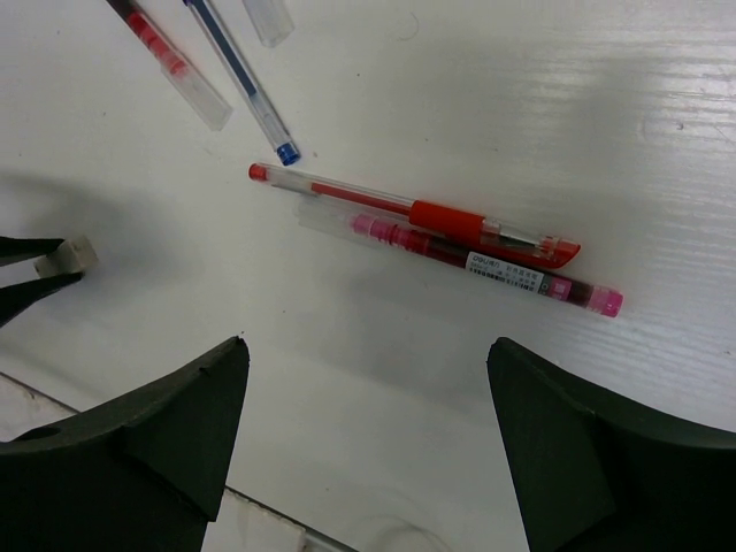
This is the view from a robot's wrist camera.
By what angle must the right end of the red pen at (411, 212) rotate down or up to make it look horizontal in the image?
Turn it 16° up
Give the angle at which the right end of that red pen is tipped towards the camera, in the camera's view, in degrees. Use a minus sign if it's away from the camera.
24
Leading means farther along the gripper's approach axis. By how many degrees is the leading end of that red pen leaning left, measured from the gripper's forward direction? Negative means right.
60
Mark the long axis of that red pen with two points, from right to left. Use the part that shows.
(575, 260) and (250, 167)
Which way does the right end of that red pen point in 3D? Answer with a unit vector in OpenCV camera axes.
(0.86, 0.31, -0.40)
